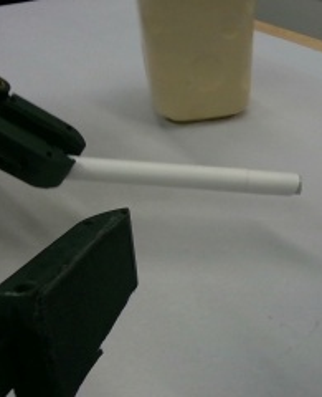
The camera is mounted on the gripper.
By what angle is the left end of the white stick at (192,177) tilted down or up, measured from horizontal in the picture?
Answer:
Up by 5°.
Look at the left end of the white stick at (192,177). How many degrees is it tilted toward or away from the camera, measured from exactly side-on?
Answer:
Away from the camera by 10°.
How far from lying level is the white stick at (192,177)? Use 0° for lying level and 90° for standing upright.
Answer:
2°.
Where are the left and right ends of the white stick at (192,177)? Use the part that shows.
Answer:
(69,167) and (301,185)
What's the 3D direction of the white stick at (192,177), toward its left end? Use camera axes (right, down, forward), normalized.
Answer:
[-0.97, -0.08, 0.23]
